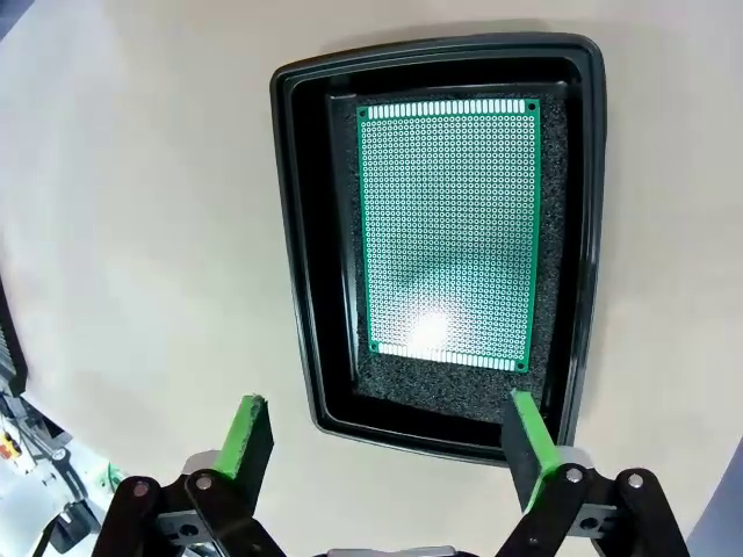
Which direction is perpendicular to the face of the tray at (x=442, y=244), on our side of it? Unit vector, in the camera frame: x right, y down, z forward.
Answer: x=-0.41, y=0.28, z=-0.87
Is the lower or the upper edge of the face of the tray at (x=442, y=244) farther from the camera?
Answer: Lower.
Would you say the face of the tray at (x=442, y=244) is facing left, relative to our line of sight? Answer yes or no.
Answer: Yes.
